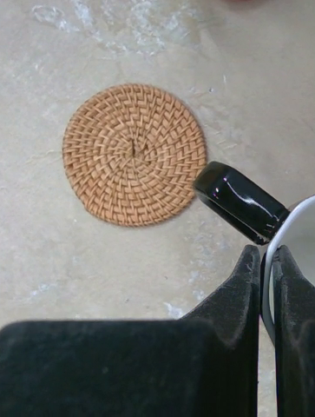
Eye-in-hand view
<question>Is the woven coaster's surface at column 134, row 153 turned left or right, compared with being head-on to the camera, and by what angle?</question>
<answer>left by 13 degrees</answer>
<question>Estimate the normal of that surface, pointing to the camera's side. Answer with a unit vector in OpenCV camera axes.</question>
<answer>(-0.17, 0.00, -0.98)</answer>
